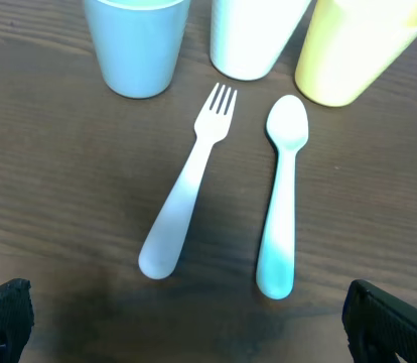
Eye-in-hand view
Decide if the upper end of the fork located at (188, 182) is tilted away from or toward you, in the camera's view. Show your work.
Ends: upper (228, 87); lower (149, 277)
Axis, lower to upper (right, down, forward): (0.29, -0.78, 0.56)
Result: Away

